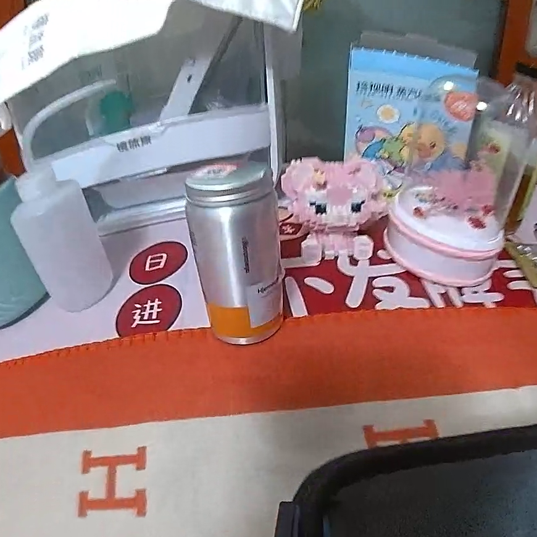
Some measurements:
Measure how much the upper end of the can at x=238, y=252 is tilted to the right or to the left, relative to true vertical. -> 3° right
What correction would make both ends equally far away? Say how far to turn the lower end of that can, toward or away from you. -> turn it 29° toward me
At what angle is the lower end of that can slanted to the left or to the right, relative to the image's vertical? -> 5° right
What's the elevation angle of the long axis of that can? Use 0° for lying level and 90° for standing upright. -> 83°
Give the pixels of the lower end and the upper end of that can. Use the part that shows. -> x=247, y=344 and x=231, y=162
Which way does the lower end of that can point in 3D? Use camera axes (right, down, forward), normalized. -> (0.04, 0.86, 0.51)
